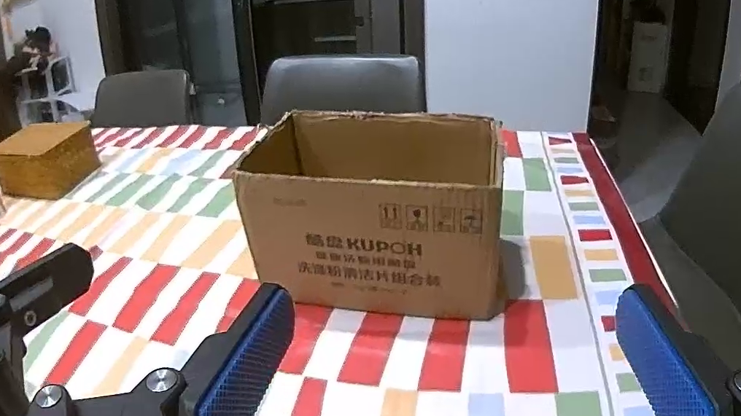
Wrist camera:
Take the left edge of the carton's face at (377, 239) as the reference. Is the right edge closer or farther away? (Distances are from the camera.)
closer
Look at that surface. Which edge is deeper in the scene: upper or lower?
lower
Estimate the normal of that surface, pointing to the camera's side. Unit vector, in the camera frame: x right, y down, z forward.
x=-0.24, y=0.55, z=-0.80
